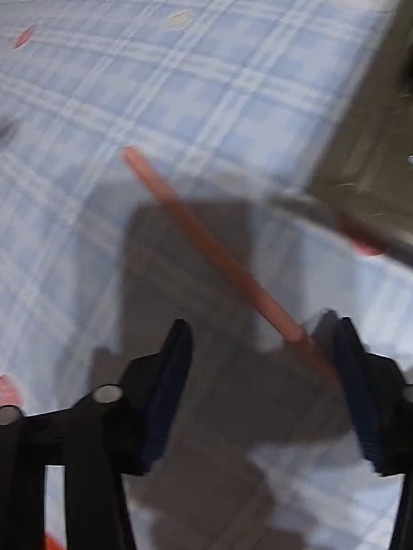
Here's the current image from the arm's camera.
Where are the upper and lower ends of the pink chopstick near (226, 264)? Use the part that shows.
(124, 148) and (333, 375)
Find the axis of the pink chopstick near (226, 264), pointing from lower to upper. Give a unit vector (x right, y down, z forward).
x=-0.62, y=-0.71, z=0.34
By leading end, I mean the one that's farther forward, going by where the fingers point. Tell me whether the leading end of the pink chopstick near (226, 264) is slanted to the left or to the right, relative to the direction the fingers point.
To the left.
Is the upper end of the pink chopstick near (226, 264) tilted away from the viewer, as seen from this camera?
Yes.
